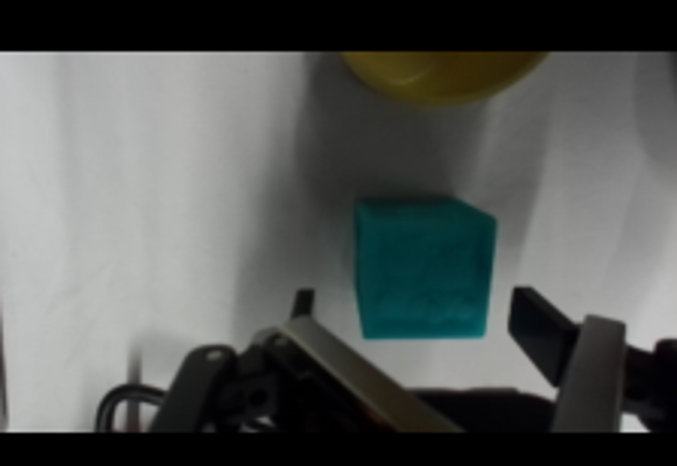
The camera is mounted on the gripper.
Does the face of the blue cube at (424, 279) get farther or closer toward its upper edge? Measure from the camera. closer
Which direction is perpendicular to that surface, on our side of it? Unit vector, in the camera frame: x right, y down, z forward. [0.00, 0.23, -0.97]
